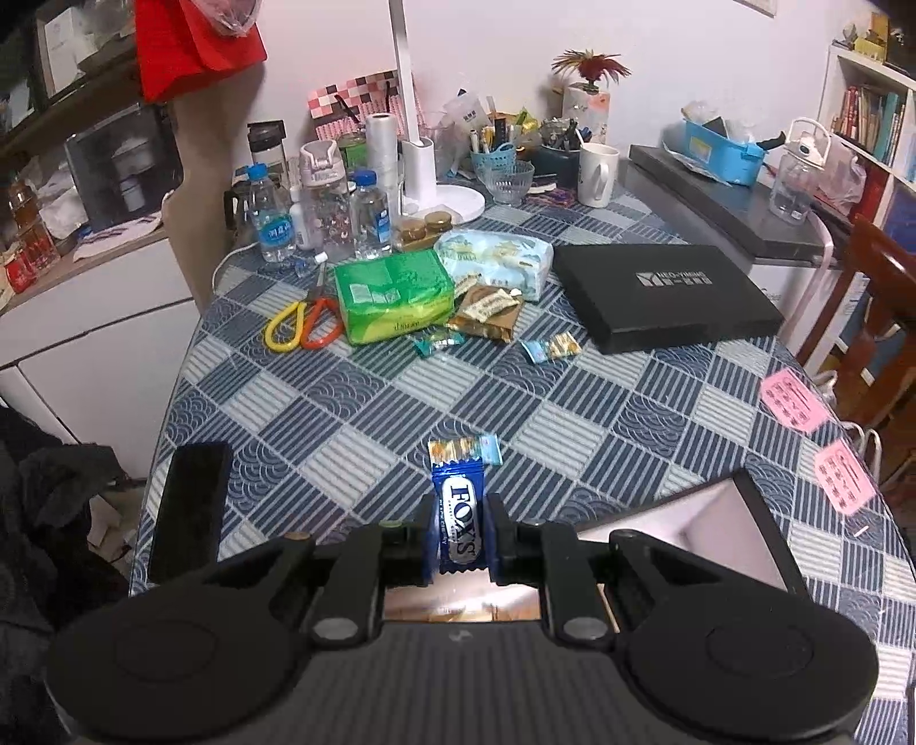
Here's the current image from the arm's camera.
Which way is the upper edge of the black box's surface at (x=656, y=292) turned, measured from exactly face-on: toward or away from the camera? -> away from the camera
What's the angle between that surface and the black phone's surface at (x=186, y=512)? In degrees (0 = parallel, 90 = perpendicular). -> 2 degrees
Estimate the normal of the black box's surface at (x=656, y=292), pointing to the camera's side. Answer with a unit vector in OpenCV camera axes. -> (-0.02, -0.69, -0.73)
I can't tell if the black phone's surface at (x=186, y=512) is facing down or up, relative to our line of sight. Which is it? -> up
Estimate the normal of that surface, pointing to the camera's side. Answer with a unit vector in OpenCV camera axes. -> (0.00, -0.69, -0.72)
